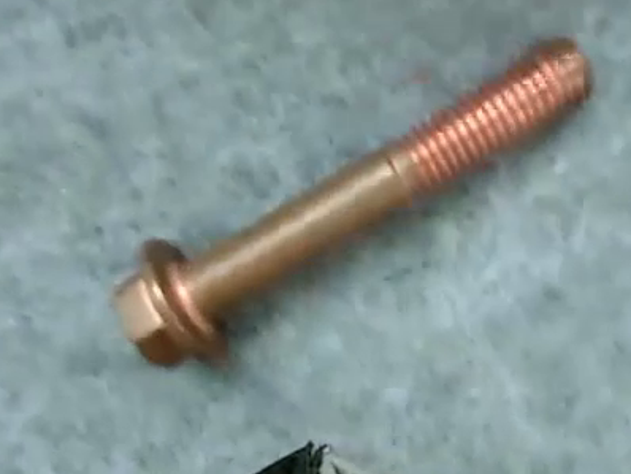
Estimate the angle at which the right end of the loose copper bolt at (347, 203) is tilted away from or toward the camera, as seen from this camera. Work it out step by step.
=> Ends: right (587, 60); left (125, 334)
Axis, left to right (right, down, forward): (0.86, -0.50, -0.13)
Result: toward by 4°
